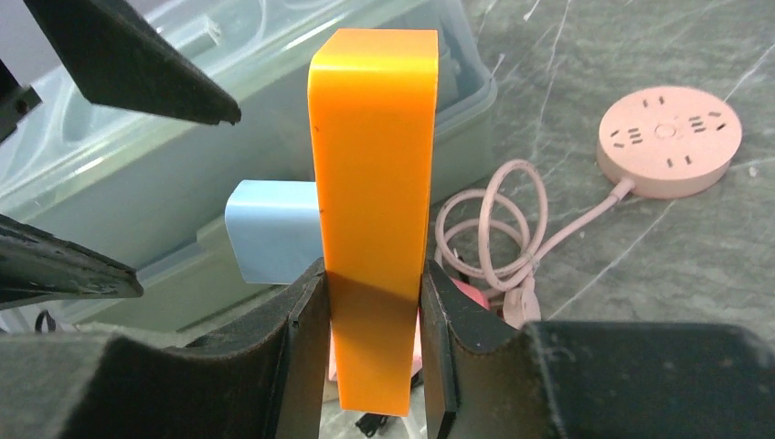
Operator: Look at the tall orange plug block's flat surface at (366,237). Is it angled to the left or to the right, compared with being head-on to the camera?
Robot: left
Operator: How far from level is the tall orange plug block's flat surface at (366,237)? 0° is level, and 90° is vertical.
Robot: 67°
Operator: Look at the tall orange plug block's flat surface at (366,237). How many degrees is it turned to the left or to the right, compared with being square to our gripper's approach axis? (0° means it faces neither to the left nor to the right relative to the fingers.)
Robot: left by 5°
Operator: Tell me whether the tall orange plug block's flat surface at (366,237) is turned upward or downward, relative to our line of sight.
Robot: down
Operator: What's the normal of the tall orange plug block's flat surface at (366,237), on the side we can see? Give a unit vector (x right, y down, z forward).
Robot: x=-0.10, y=0.59, z=-0.80
